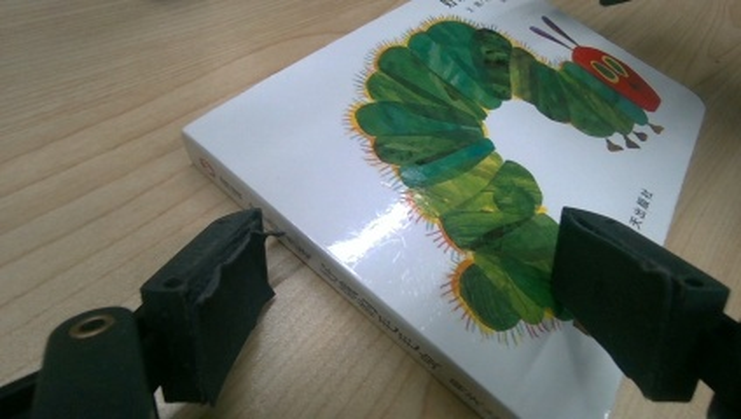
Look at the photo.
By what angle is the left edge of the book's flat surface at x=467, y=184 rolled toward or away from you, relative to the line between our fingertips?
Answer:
13° toward
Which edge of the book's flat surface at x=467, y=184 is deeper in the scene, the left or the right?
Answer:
right
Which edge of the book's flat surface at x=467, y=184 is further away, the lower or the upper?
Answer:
upper
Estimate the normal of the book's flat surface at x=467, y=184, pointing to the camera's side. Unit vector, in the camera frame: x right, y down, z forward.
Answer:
x=0.22, y=-0.48, z=-0.85
